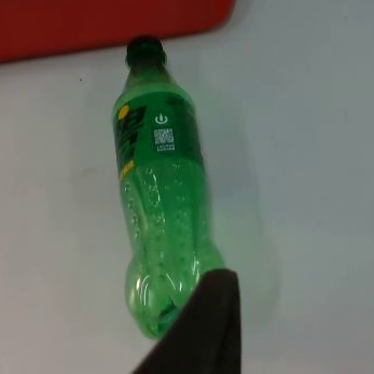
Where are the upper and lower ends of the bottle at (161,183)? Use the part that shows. (148,36) and (174,335)
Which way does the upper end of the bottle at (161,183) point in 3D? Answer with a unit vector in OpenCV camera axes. x=-0.10, y=-0.85, z=0.52
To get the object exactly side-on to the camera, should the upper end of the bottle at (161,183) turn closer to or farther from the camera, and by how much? Turn it 34° closer to the camera.
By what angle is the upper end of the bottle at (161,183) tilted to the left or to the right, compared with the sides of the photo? 5° to the left.
